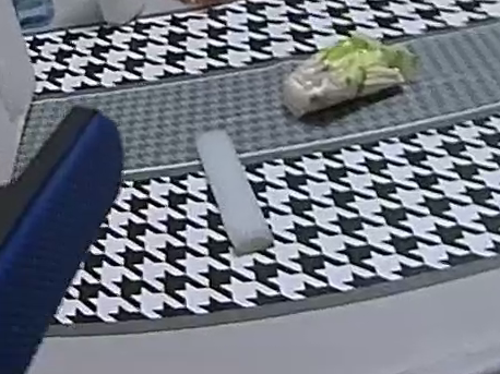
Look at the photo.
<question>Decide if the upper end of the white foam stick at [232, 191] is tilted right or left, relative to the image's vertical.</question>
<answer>left</answer>
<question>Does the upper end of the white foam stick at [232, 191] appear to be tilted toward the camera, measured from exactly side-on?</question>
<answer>no</answer>
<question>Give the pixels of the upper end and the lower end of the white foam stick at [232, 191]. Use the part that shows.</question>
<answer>[208, 131] and [256, 251]</answer>
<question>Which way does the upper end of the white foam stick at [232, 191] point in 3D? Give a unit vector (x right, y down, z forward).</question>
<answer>[-0.24, -0.59, 0.77]</answer>
